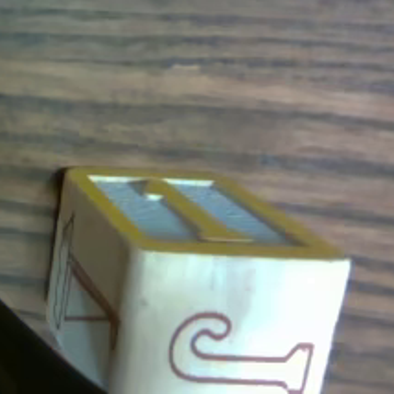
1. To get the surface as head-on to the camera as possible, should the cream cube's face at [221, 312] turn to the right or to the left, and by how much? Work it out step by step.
Normal (right, down, forward): x=0.47, y=0.30, z=-0.83
Result: turn it left by 31°
